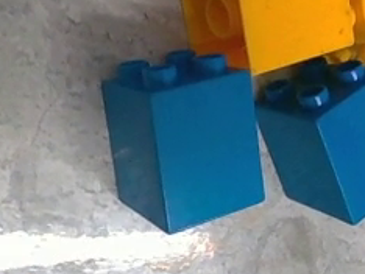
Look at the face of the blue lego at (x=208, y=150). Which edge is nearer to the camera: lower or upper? Upper.
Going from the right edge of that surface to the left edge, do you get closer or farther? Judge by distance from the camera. Closer.
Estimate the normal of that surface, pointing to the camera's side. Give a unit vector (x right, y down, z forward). (0.47, 0.17, -0.86)
